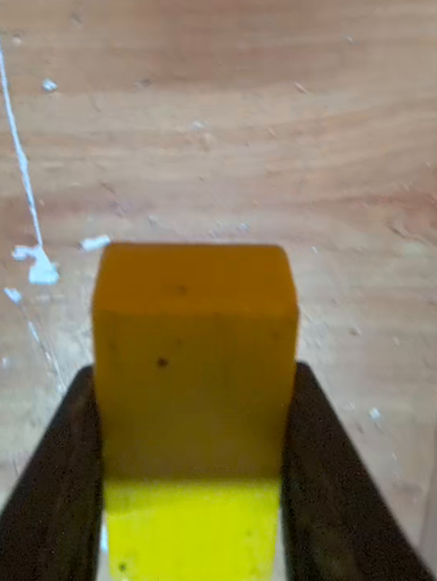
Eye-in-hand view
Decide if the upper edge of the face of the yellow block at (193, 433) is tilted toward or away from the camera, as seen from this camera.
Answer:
toward
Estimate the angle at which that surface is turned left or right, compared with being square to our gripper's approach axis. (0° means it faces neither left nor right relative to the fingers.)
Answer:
1 deg left
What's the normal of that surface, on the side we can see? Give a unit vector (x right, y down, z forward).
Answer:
(0.02, 0.60, -0.80)
